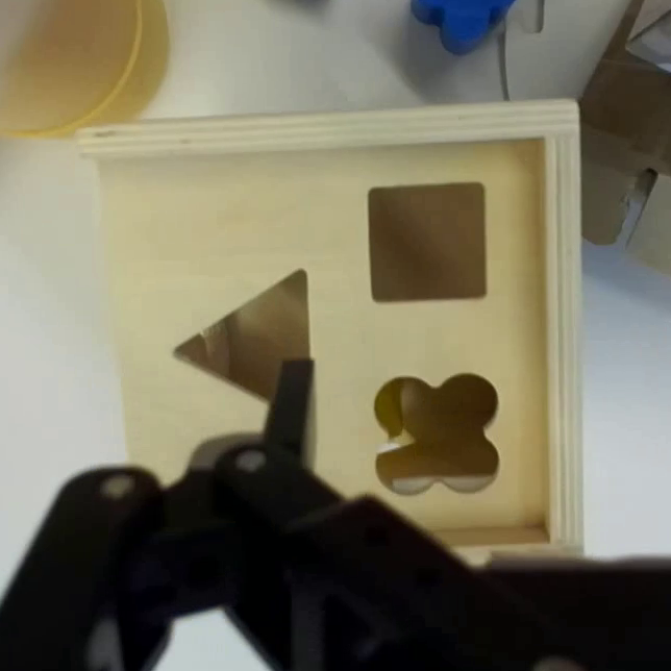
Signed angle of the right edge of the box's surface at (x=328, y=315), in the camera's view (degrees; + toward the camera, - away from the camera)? 0
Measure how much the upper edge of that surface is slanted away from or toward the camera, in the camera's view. 14° toward.
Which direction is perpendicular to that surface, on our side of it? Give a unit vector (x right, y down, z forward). [0.01, 0.27, -0.96]
